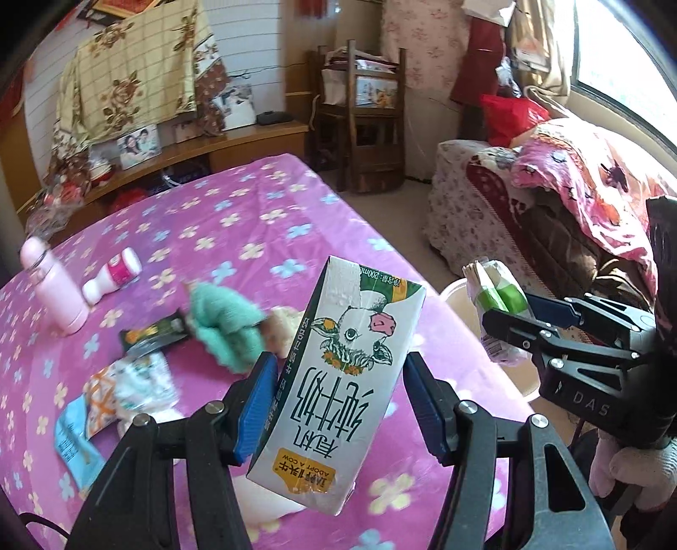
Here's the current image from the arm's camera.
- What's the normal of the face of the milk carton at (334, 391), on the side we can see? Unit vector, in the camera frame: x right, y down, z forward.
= (-0.11, -0.33, -0.94)
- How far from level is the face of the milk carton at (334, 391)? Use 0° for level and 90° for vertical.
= 28 degrees.
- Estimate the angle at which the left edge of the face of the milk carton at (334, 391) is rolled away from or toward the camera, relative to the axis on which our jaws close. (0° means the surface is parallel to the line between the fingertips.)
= 7 degrees away from the camera.
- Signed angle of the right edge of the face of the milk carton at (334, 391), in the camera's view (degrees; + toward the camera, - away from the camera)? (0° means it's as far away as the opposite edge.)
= 7
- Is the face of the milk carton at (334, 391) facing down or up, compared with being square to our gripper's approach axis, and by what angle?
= 31 degrees up.
